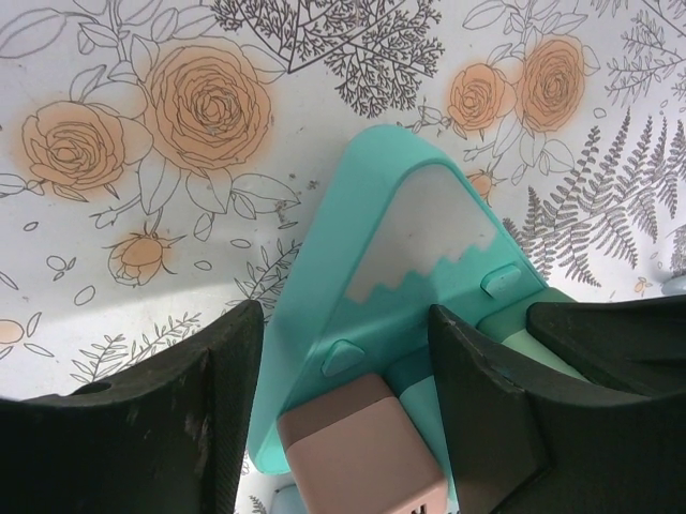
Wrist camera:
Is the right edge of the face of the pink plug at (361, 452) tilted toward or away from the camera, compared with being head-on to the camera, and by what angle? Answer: Toward the camera by 7°
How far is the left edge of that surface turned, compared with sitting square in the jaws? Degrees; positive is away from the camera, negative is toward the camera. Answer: 8
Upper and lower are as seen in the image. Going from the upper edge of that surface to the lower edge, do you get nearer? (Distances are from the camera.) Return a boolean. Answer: True
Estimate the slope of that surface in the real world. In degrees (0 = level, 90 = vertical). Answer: 74°
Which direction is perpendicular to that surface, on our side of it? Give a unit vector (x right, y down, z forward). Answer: [-0.15, -0.72, -0.68]
